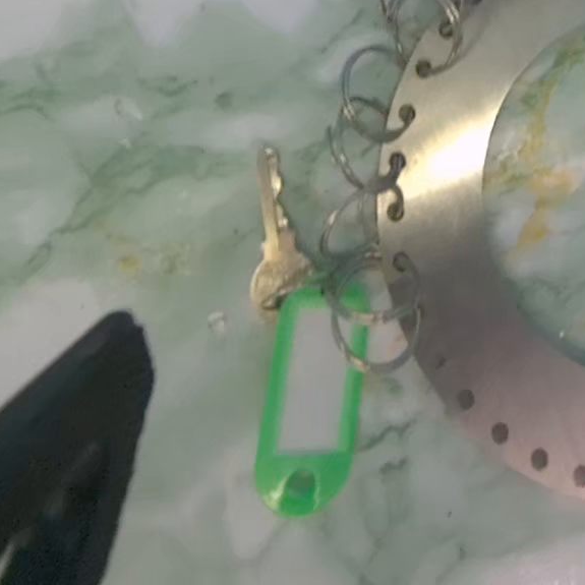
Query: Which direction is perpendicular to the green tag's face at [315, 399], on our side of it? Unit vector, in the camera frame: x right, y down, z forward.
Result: [-0.08, 0.20, -0.98]
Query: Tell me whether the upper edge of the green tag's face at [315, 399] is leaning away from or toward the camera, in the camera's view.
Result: Toward the camera.
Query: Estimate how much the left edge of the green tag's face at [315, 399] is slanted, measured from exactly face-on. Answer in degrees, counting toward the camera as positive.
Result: -3
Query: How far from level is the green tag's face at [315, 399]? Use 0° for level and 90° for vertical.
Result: 1 degree.
